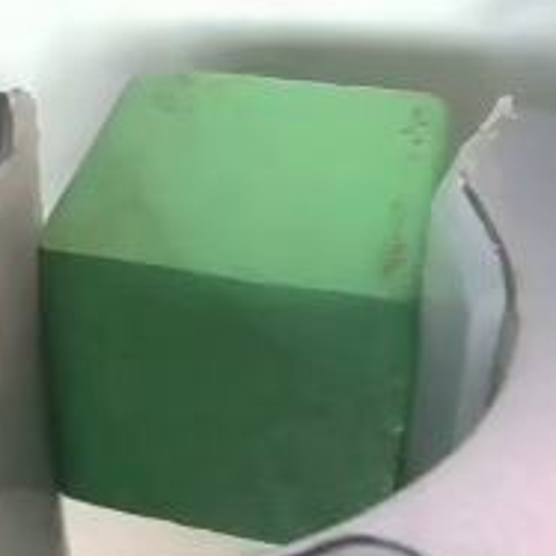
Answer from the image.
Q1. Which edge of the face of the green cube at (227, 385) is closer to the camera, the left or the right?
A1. Right.

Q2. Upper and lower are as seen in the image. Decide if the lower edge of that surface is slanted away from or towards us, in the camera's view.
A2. Away.

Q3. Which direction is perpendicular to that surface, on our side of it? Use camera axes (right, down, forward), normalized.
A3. [-0.16, 0.50, -0.85]

